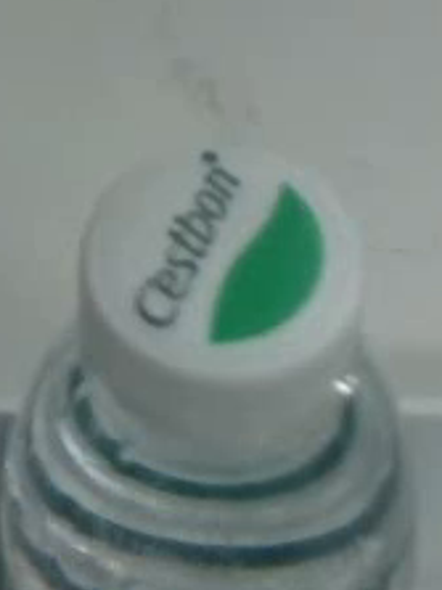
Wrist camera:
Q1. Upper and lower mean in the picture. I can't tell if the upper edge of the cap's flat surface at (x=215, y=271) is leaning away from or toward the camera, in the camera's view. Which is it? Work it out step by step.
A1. Normal (right, down, forward): (0.04, -0.41, -0.91)
Result: away

